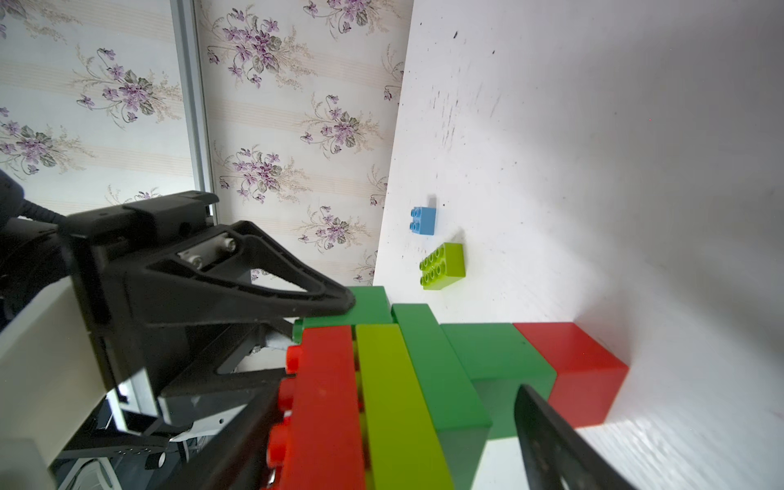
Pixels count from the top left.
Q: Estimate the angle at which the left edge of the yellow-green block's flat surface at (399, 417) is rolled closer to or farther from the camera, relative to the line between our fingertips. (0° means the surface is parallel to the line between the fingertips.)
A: 5° closer
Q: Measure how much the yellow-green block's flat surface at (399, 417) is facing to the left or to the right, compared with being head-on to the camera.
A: 7° right
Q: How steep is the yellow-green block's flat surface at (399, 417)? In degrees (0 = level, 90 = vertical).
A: 87°
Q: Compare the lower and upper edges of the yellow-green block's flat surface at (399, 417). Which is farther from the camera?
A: Upper
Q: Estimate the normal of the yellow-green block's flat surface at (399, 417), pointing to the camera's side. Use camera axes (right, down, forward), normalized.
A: x=0.09, y=-0.94, z=-0.34
